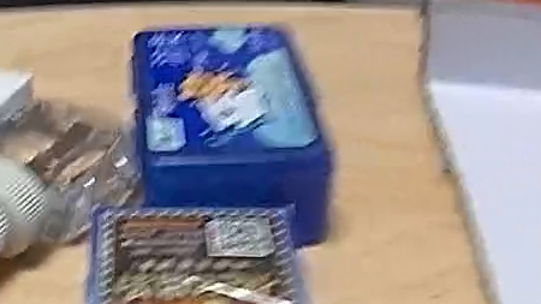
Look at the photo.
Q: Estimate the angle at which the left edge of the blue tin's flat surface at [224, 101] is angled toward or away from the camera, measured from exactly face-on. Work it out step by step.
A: Normal (right, down, forward): x=0.04, y=-0.83, z=-0.56
Result: 0°.
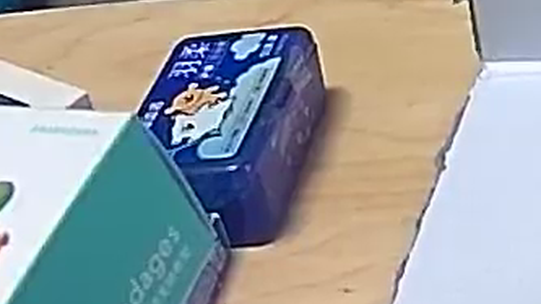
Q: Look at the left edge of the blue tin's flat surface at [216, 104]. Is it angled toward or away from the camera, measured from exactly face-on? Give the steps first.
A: Normal (right, down, forward): x=-0.28, y=-0.79, z=-0.54
Result: Away.
